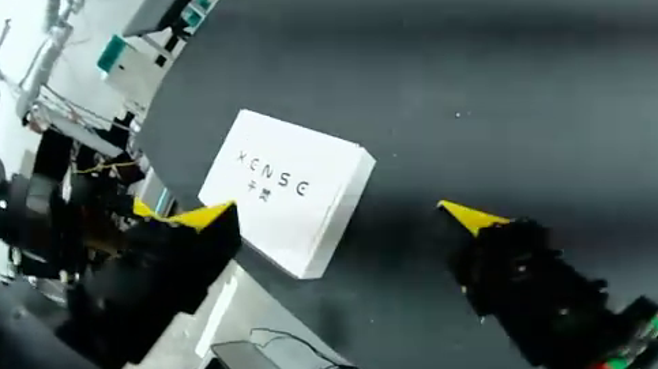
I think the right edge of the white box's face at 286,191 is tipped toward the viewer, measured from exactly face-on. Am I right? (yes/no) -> yes
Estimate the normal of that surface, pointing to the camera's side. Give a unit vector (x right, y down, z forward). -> (-0.48, -0.25, -0.84)
